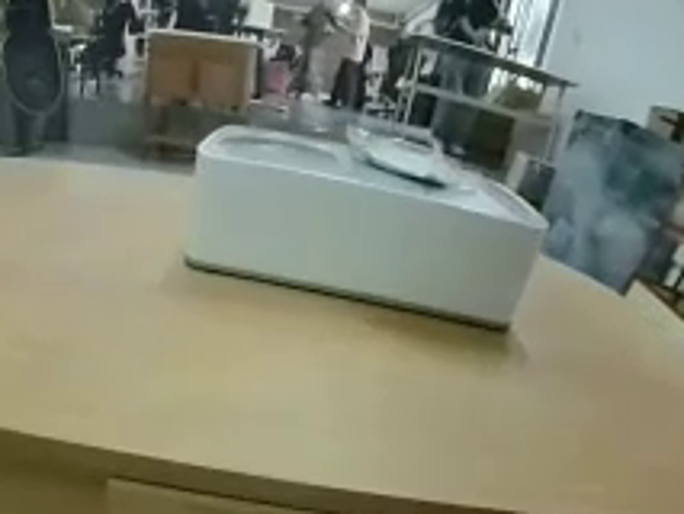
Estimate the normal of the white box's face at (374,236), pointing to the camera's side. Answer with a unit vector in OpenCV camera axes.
[0.04, 0.32, -0.95]
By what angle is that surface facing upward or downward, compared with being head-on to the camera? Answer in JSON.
{"direction": "down", "degrees": 16}
